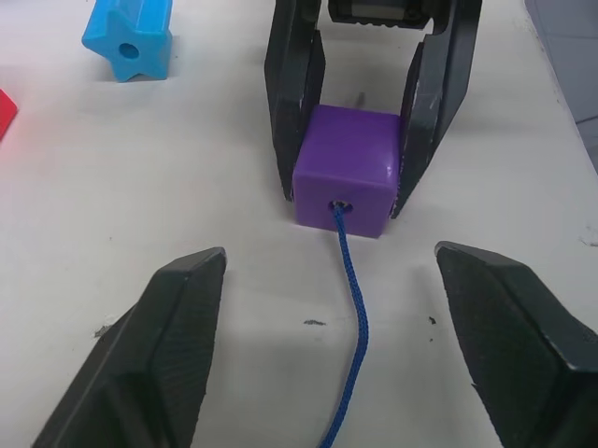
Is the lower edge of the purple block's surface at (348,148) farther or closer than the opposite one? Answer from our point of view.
Closer
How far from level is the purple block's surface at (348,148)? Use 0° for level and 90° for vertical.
2 degrees
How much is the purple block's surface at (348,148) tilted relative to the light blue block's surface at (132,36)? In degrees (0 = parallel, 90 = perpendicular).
88 degrees
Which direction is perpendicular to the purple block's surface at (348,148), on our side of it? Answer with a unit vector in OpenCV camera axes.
(-0.03, -0.47, -0.88)
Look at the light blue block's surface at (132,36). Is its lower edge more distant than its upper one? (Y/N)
Y
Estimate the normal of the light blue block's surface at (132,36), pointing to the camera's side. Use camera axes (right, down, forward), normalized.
(0.02, 0.86, -0.51)
